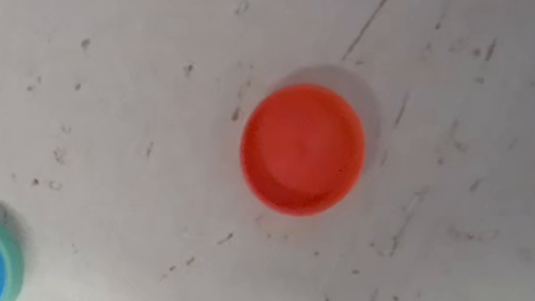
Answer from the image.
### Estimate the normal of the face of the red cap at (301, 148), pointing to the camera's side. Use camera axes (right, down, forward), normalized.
[-0.01, 0.10, -0.99]

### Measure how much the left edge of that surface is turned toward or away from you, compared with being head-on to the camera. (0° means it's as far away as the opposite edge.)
2° toward me

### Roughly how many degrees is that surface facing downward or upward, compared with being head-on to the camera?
6° downward

